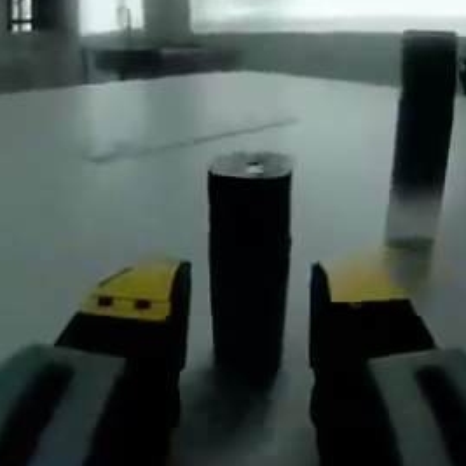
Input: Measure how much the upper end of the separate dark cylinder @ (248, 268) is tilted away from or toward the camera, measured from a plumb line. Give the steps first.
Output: Ends: upper (249, 152); lower (246, 383)
Axis, lower to upper (right, down, forward): [-0.01, -0.86, -0.50]
Up: [-0.01, -0.86, -0.51]
Result: 0°
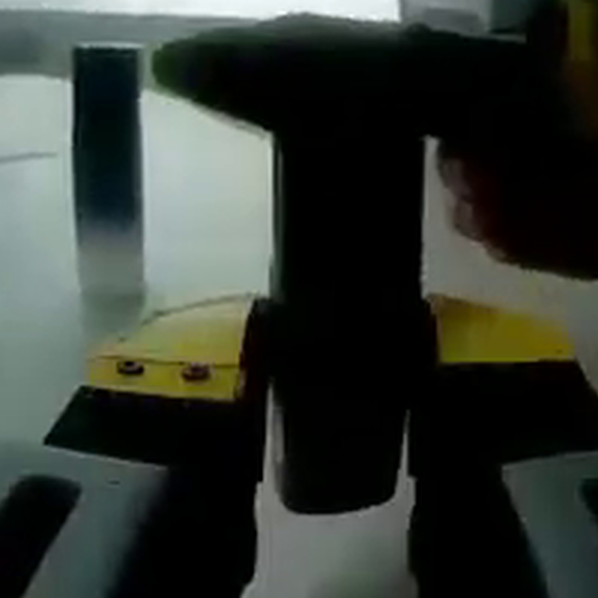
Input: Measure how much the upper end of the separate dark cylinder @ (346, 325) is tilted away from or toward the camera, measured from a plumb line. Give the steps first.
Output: Ends: upper (349, 133); lower (339, 514)
Axis, lower to upper (right, down, forward): [0.00, -0.94, -0.34]
Up: [0.02, -0.90, -0.43]
Result: Away from the camera by 6°
